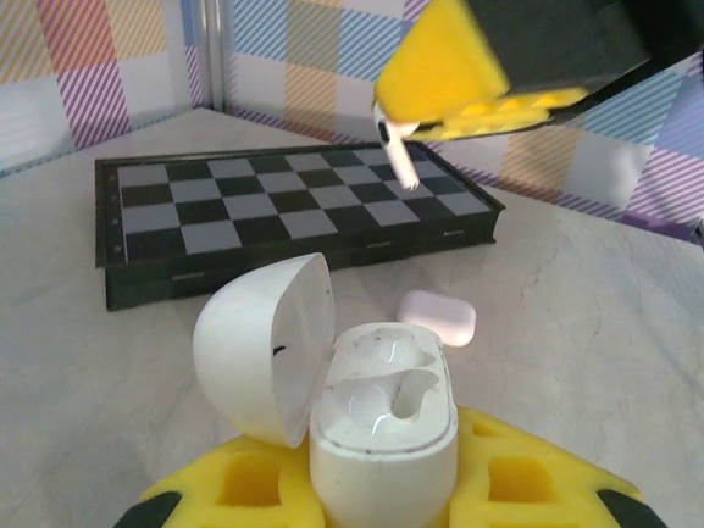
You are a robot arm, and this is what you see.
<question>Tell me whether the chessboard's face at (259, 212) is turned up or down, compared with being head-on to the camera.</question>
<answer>up</answer>
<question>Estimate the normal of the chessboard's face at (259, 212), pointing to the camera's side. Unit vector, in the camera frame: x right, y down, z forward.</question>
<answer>[0.09, -0.81, -0.58]</answer>
